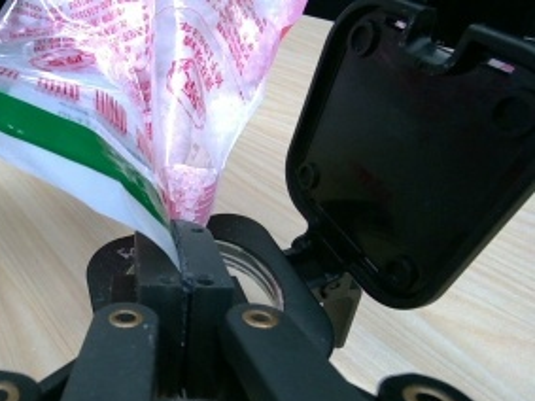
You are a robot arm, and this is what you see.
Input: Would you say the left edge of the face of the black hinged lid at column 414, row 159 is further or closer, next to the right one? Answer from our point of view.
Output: Further
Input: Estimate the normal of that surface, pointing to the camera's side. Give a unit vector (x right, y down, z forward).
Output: [-0.87, 0.11, -0.48]
